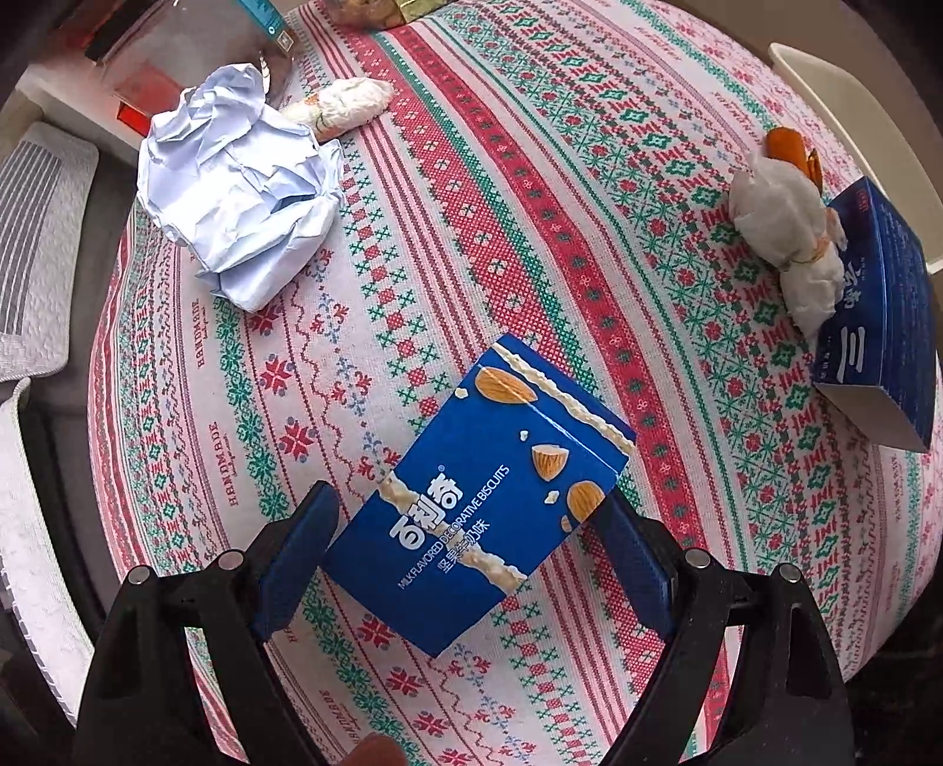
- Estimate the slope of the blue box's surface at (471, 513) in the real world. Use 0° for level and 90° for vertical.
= 1 deg.
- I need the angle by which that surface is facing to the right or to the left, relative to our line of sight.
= Left by 9 deg.
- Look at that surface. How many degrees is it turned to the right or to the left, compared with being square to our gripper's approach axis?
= Left by 11 deg.
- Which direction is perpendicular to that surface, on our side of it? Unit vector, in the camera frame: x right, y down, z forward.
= [-0.15, -0.10, -0.98]
